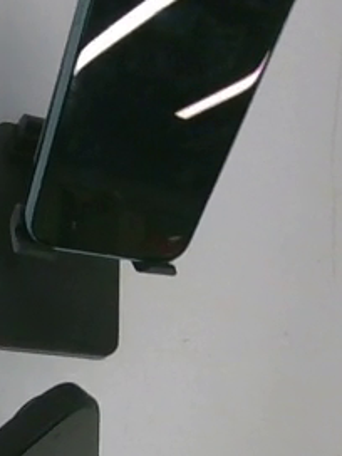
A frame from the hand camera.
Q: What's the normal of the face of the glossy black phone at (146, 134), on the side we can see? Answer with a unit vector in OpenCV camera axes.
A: [0.31, 0.45, -0.84]
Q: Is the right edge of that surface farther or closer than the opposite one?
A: farther
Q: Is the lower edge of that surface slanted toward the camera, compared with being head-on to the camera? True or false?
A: false
